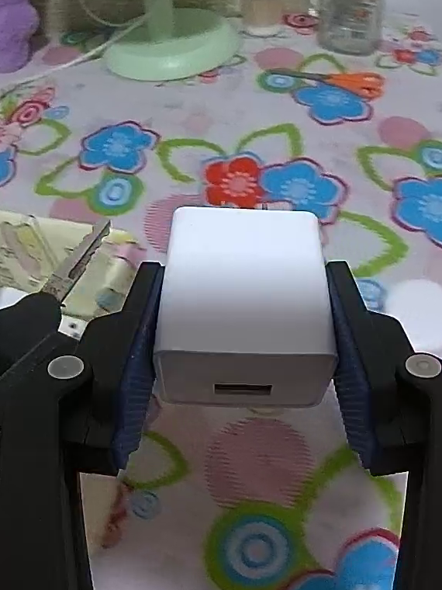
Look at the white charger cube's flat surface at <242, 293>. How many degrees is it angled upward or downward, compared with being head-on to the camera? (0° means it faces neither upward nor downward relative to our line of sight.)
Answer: Up by 33 degrees
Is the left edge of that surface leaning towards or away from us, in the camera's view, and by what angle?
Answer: Away by 2 degrees
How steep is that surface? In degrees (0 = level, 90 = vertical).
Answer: 2 degrees
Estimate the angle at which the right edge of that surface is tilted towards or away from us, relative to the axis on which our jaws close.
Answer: Towards by 2 degrees
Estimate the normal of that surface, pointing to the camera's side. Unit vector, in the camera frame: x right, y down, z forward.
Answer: x=-0.06, y=-0.54, z=-0.84
